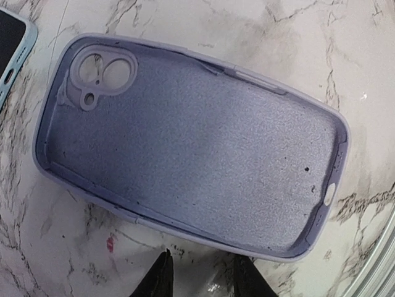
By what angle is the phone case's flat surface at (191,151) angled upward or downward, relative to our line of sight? down by 1°
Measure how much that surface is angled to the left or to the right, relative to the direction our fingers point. left by 1°
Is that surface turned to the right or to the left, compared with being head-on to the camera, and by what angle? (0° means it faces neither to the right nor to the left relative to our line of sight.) left by 5°
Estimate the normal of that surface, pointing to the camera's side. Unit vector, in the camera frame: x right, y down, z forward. x=-0.05, y=0.00, z=-1.00
